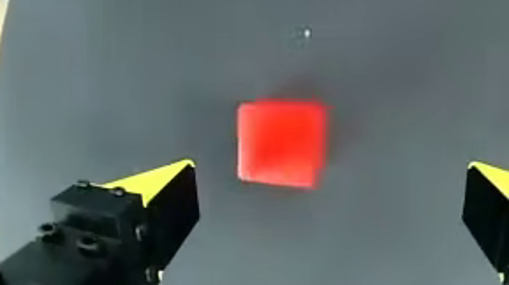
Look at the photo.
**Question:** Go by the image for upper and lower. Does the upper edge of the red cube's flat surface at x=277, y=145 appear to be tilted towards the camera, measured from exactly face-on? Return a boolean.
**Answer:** true

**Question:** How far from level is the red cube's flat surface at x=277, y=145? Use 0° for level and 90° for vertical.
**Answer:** 4 degrees

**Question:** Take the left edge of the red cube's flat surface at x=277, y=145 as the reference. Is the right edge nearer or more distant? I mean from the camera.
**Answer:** nearer

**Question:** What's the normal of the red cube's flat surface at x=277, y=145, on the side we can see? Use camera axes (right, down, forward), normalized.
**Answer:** (-0.23, 0.21, -0.95)

